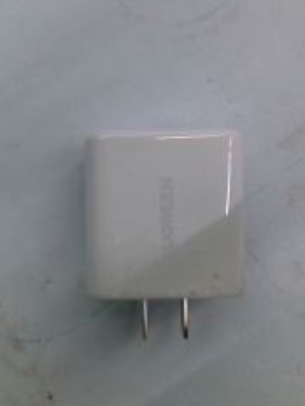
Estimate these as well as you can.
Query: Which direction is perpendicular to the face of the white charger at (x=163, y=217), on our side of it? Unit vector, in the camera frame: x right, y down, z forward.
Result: [0.04, -0.01, -1.00]
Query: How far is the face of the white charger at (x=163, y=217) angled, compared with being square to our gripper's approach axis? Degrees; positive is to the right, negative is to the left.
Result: -3
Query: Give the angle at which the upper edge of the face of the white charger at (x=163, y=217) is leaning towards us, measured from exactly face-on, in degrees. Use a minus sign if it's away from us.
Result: 2
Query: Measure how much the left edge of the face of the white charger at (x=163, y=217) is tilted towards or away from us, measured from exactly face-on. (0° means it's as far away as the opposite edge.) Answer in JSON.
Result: {"direction": "towards", "degrees": 4}
